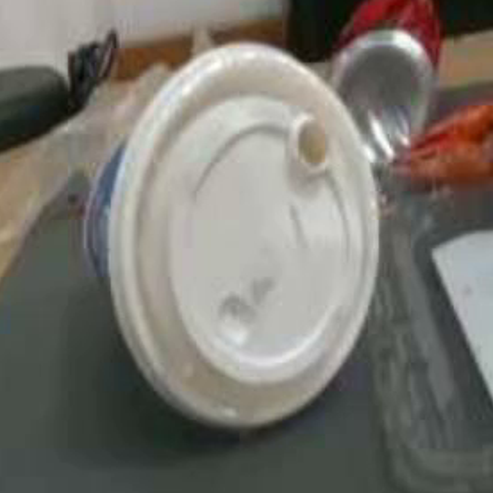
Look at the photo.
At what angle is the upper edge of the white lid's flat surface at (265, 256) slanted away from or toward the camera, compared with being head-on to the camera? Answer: 3 degrees toward the camera
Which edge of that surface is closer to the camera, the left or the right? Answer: the left edge
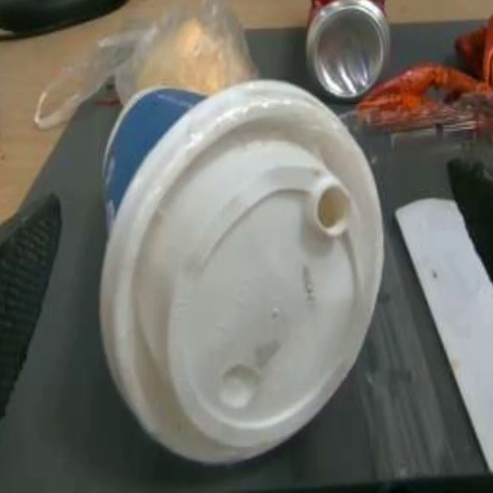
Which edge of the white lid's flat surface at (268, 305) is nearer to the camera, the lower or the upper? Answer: the upper edge
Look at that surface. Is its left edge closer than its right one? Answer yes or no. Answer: yes
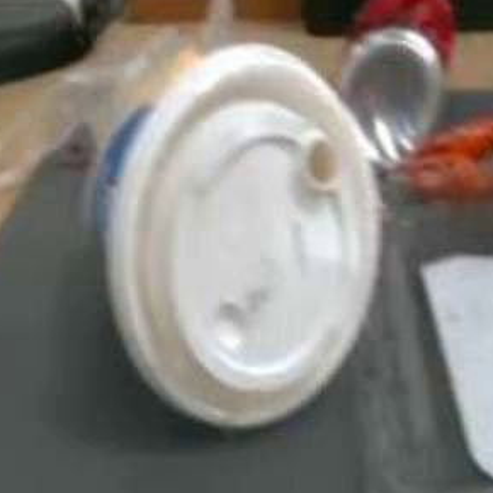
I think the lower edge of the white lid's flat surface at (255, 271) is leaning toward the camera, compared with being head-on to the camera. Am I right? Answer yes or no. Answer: no
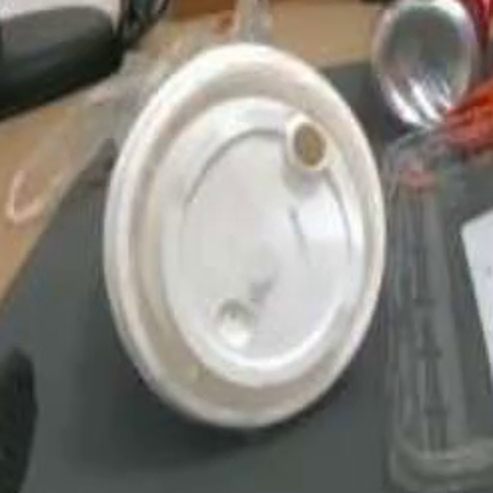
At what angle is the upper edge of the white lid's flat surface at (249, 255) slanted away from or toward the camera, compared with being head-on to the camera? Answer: 4 degrees toward the camera
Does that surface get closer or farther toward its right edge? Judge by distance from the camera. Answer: farther
